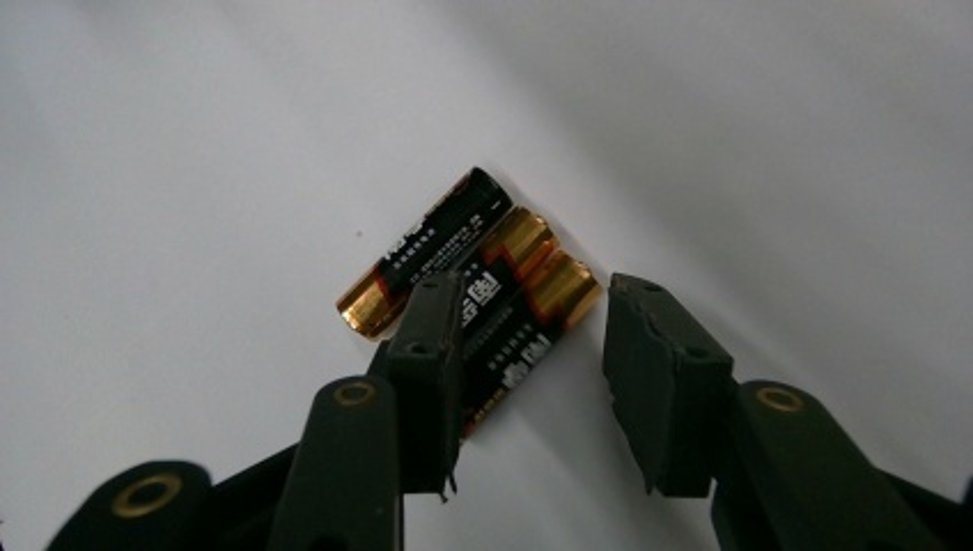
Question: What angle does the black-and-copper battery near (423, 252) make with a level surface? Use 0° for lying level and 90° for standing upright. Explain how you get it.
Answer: Ends: left (348, 323); right (497, 182)
Axis, right to left (right, down, forward): (-0.73, 0.69, 0.01)
Up: (-0.20, -0.22, -0.95)
Result: 0°

